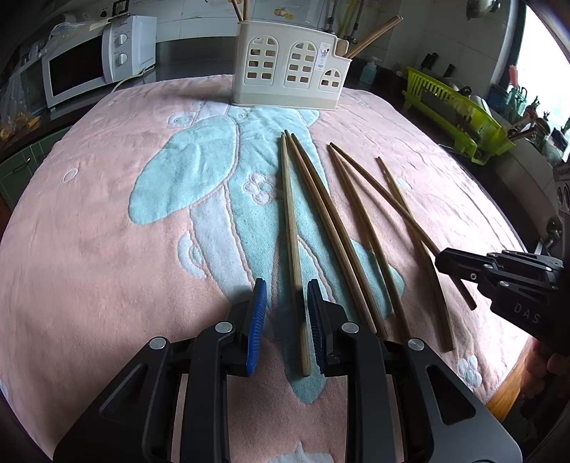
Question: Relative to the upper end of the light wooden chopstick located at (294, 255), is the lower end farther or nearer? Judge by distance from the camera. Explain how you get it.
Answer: Ends: lower (306, 376); upper (281, 134)
Axis, upper to lower (right, down, forward): x=0.06, y=0.80, z=-0.60
Result: nearer

